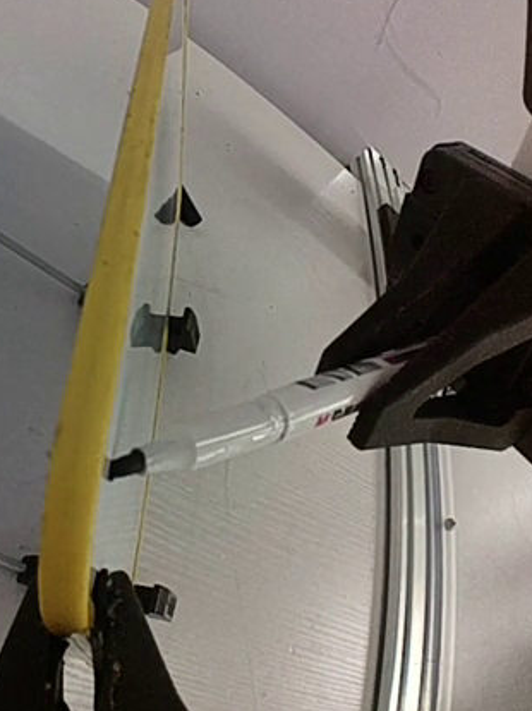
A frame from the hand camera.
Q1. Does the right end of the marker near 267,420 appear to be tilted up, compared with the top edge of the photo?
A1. yes

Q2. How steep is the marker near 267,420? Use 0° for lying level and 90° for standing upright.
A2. 15°

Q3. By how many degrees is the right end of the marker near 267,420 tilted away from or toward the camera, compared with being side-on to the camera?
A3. 40° away from the camera

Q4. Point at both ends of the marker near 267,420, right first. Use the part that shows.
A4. 422,353 and 108,478

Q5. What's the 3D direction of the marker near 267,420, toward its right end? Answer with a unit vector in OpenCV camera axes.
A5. x=0.75, y=-0.24, z=0.62

